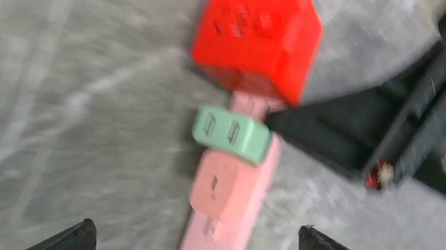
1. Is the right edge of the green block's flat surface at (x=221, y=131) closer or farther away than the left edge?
closer
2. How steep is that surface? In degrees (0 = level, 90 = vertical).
70°
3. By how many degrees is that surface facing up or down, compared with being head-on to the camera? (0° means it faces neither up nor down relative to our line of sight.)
up by 16°
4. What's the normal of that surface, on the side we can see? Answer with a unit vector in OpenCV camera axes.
(-0.46, -0.26, -0.85)
